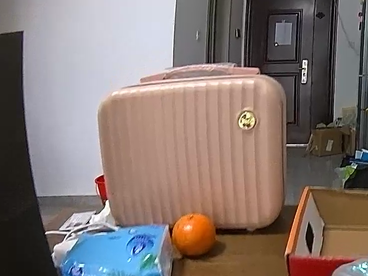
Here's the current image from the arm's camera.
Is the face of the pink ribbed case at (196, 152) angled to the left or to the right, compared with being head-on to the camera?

left

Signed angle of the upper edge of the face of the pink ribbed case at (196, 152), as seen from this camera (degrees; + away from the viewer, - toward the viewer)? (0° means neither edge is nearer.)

-12

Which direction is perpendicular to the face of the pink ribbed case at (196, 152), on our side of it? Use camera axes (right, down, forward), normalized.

[-0.32, 0.17, -0.93]

